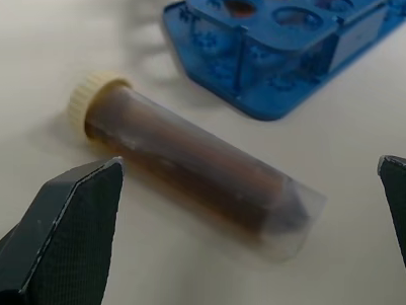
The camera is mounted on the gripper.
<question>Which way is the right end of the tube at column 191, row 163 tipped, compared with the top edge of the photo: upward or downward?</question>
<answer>downward</answer>
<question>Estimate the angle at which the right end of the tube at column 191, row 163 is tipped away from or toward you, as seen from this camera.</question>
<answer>toward me by 21°</answer>
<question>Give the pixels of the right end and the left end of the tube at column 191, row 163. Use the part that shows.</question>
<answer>column 307, row 234 and column 74, row 90</answer>
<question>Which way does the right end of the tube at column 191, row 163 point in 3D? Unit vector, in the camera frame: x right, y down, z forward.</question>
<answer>(0.82, 0.49, -0.31)</answer>
